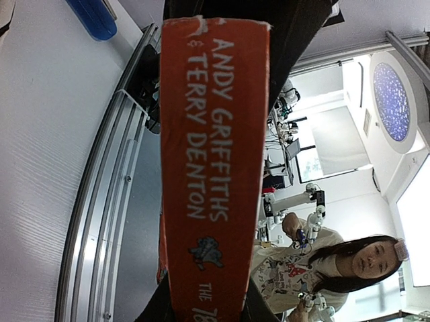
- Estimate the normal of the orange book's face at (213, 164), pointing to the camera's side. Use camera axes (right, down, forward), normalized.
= (-0.06, 0.26, -0.96)
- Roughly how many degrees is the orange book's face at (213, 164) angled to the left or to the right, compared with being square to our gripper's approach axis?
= To the left by 4°
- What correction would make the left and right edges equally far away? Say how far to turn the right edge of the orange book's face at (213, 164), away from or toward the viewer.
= Turn it away from the viewer by 4°
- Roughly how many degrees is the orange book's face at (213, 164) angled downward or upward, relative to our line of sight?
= Downward by 16°
